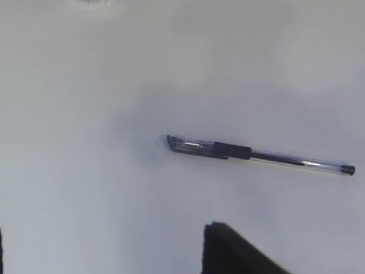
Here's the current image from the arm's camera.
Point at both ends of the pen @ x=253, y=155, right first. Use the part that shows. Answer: x=355, y=170 and x=165, y=142
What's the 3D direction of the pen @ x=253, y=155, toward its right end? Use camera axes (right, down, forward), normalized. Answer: x=0.96, y=0.14, z=0.22
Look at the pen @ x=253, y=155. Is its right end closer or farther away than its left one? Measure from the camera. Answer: Farther away.
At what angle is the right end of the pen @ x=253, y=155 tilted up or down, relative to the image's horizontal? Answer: Down by 8 deg.
